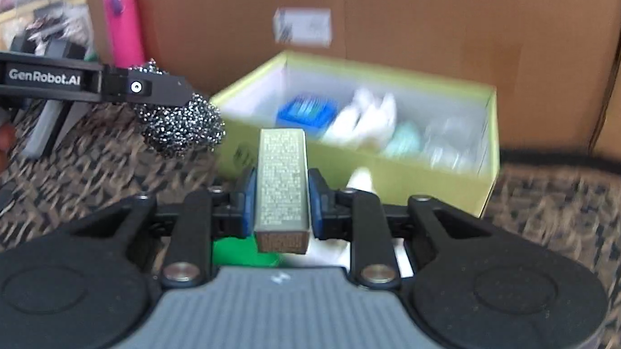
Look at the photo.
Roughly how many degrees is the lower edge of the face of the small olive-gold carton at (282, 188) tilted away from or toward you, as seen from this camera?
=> Toward me by 41 degrees
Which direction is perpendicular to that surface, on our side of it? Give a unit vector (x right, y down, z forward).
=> [-0.01, -0.68, -0.73]
